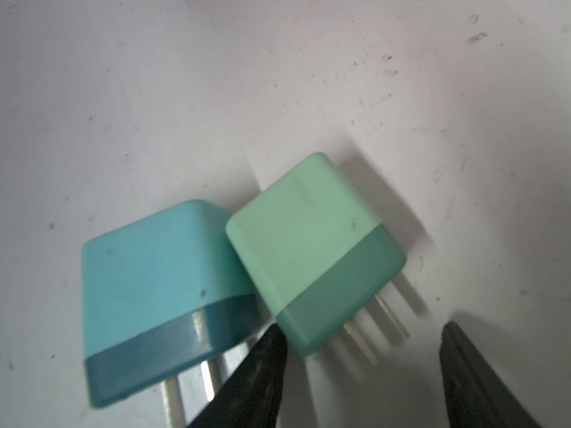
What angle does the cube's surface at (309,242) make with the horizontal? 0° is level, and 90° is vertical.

3 degrees

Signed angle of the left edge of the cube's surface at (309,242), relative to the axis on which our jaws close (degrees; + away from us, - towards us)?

3

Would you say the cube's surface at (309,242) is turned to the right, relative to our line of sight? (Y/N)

N

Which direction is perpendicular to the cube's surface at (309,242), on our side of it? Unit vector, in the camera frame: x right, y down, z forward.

[-0.31, -0.21, -0.93]

